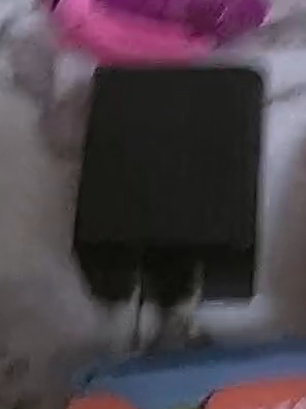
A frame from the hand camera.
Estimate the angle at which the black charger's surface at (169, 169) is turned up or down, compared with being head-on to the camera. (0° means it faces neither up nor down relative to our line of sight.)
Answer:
36° up.
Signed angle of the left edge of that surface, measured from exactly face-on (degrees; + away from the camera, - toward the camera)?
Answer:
5
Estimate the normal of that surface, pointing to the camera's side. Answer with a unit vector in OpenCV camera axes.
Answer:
(-0.09, -0.54, -0.84)
